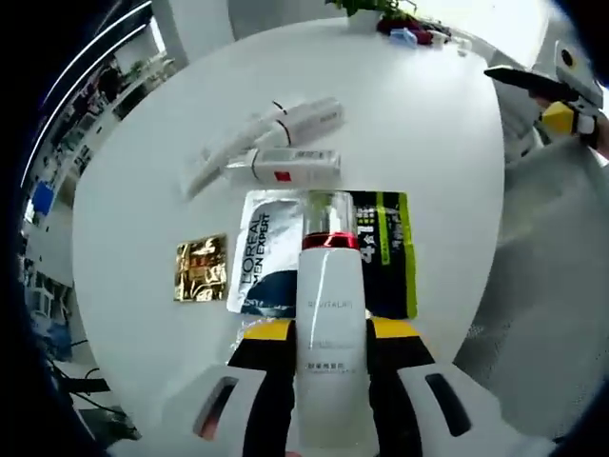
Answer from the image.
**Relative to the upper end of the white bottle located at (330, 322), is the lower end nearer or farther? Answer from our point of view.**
Nearer.

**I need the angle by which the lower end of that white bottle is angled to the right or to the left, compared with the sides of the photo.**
0°.

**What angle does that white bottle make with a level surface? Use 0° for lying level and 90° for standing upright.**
13°.

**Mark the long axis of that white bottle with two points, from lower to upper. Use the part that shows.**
(328, 447) and (329, 192)

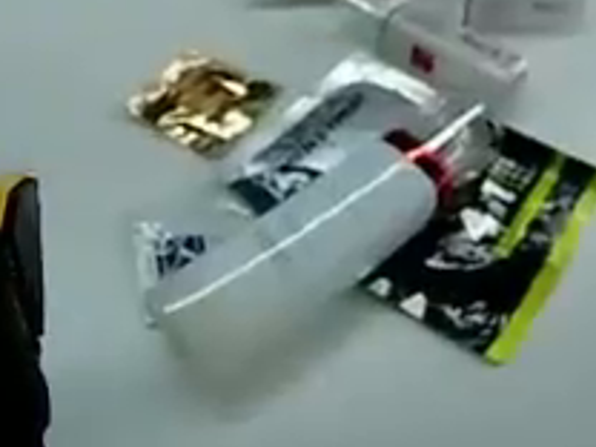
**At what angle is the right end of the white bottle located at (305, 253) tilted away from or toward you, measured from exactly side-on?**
11° away from me.

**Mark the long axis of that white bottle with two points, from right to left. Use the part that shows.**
(433, 148) and (172, 348)

